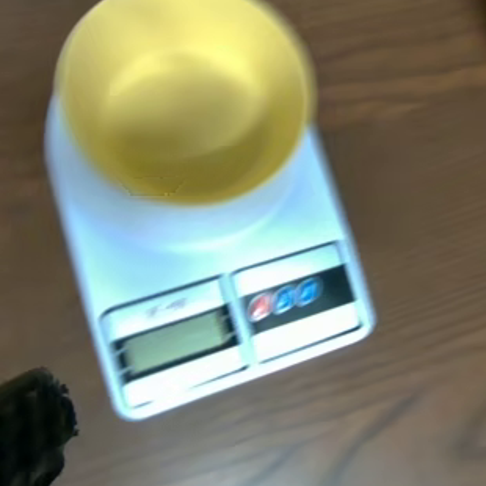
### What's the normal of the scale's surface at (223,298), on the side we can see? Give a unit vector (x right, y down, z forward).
(0.11, -0.07, -0.99)

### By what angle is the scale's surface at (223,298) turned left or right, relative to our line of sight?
right by 4°

